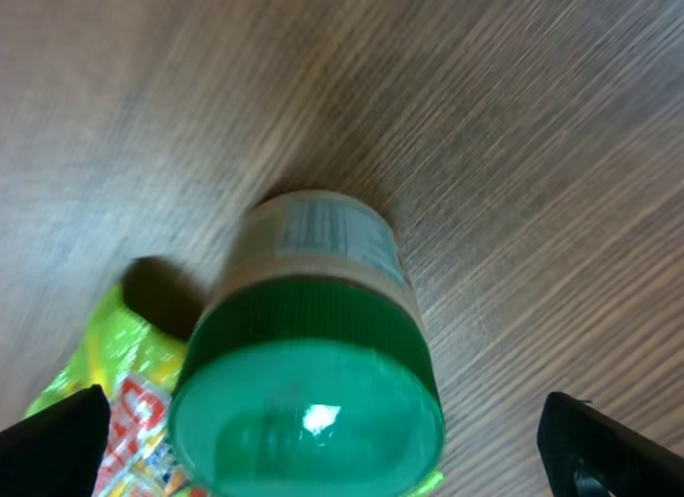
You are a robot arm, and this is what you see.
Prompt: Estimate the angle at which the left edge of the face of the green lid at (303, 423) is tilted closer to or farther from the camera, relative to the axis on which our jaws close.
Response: 0 degrees.

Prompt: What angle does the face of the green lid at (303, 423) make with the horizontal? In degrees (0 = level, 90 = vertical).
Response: 5 degrees.

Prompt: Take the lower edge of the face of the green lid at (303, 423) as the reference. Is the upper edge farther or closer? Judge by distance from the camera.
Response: Closer.

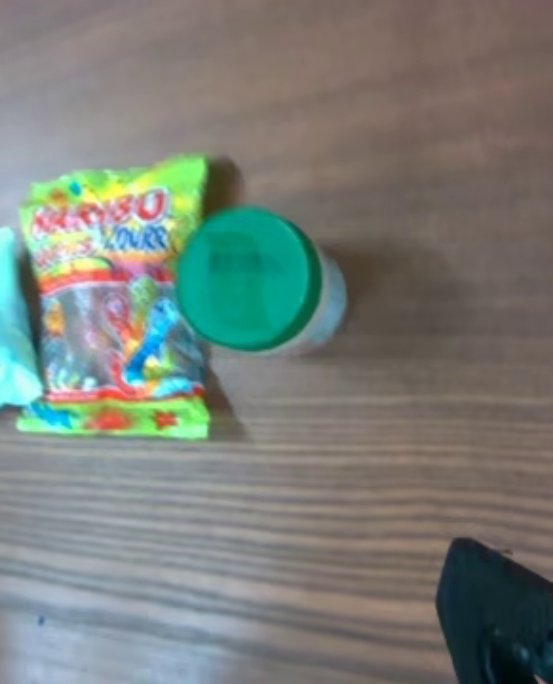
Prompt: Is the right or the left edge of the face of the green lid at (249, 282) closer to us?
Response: The right edge.

